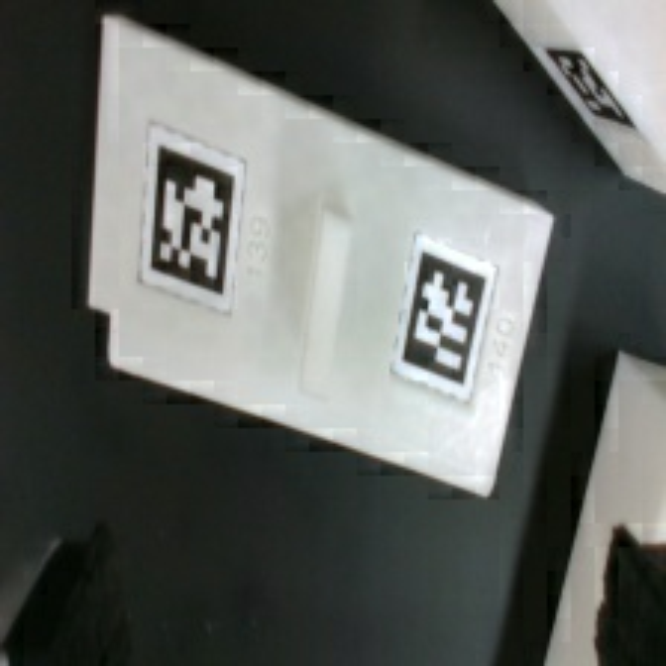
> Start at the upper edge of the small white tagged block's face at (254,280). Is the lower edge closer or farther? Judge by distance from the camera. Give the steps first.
Normal (right, down, forward): x=0.06, y=0.34, z=-0.94
Result: farther
